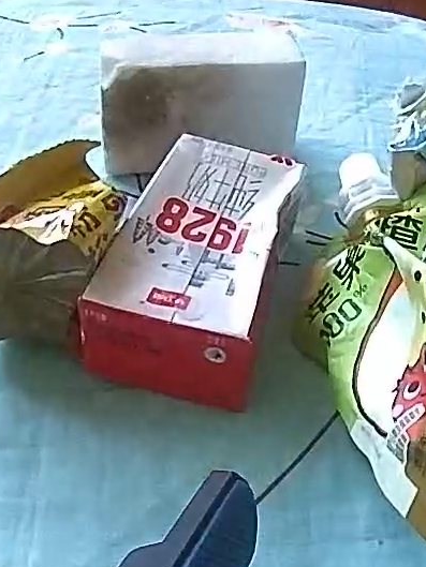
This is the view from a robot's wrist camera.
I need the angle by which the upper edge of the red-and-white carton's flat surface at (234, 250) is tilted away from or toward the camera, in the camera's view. Away by 47°.
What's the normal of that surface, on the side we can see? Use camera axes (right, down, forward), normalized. x=0.03, y=-0.70, z=-0.71
